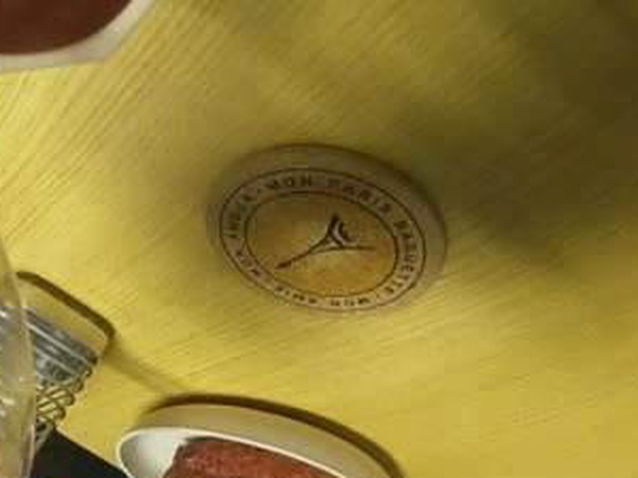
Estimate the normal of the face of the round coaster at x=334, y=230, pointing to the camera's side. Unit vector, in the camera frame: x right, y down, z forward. [-0.28, 0.74, -0.62]
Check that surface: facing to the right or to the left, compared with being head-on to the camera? left
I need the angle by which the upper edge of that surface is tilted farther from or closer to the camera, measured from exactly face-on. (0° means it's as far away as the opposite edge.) closer by 49 deg
